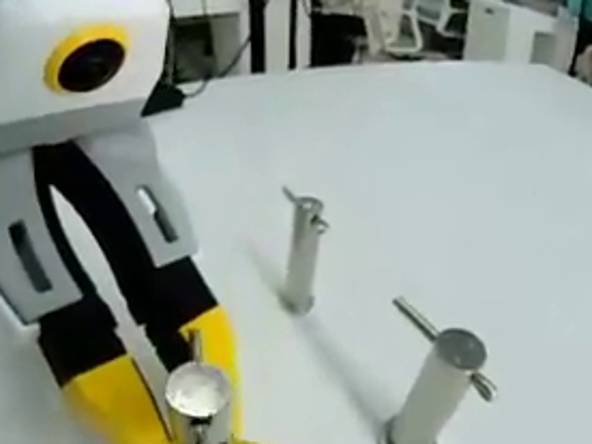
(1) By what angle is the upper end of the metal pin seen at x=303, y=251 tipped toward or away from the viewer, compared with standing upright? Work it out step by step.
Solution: Ends: upper x=311, y=190; lower x=295, y=313
Axis, lower to upper (right, down, forward): x=0.09, y=-0.83, z=-0.55
Up: x=0.08, y=-0.83, z=-0.56
Result: 0°
